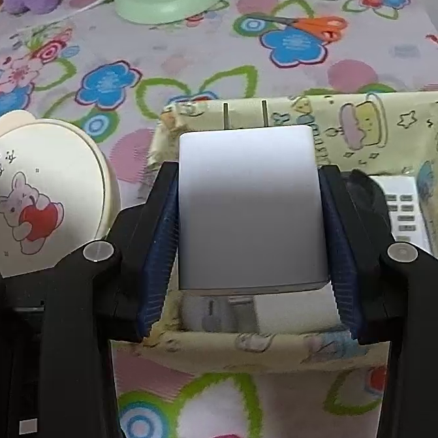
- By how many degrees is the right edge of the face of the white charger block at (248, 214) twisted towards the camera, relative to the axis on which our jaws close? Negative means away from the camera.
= 4
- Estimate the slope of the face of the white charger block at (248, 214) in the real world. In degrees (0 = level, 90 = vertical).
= 15°
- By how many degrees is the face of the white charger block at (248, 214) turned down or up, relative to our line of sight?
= 14° up
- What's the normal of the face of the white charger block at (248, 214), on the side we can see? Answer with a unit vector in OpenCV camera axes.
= x=-0.14, y=-0.24, z=-0.96
